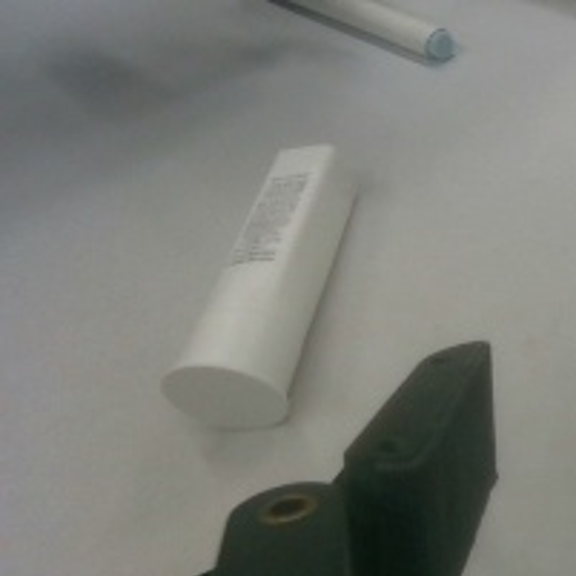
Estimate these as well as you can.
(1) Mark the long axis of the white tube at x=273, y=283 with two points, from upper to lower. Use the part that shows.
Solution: x=325, y=144 and x=220, y=426
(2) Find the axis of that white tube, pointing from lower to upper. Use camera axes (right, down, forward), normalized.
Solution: [0.25, -0.74, 0.62]
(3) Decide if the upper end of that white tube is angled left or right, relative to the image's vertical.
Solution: right
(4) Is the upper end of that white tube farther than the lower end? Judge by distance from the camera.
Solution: yes
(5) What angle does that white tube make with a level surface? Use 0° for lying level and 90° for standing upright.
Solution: 2 degrees
